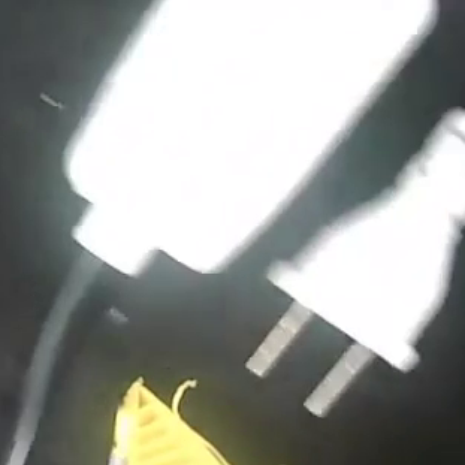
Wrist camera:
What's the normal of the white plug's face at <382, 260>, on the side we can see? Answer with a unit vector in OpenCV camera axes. [0.21, 0.09, -0.97]
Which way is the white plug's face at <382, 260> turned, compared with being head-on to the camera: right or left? Right.
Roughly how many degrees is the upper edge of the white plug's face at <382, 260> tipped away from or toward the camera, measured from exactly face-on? Toward by 9°.
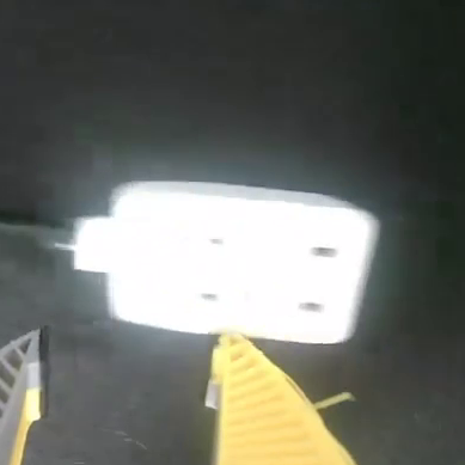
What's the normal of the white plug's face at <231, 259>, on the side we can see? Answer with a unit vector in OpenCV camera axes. [0.23, 0.44, -0.87]
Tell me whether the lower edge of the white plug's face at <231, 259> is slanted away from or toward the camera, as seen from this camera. Away.
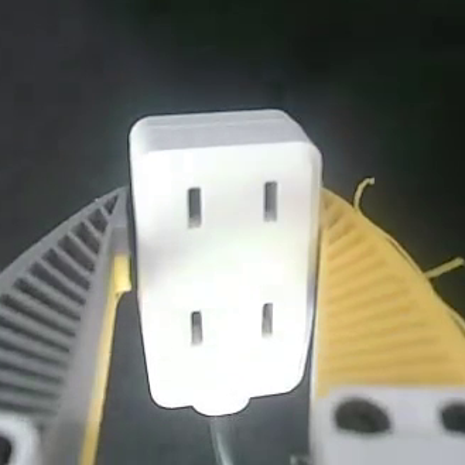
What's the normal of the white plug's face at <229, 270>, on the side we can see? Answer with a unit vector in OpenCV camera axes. [0.13, 0.43, -0.89]
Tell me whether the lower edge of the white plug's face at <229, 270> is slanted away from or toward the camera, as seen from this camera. Away.
